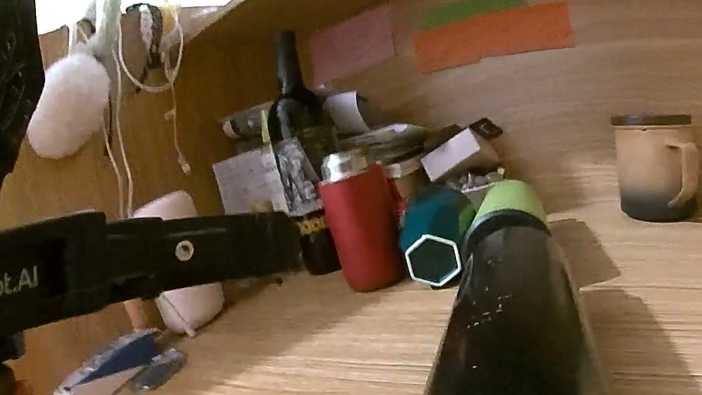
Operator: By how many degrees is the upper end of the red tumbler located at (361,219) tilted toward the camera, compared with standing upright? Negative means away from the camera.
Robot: -2
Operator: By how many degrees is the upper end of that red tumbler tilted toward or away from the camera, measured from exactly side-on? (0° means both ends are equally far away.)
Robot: Toward by 7 deg.
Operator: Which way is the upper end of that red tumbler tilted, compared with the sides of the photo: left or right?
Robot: Left.
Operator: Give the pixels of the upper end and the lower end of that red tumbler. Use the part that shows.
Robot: (343,150) and (382,287)
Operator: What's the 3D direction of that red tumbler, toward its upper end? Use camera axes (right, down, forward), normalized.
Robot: (-0.29, -0.96, -0.06)
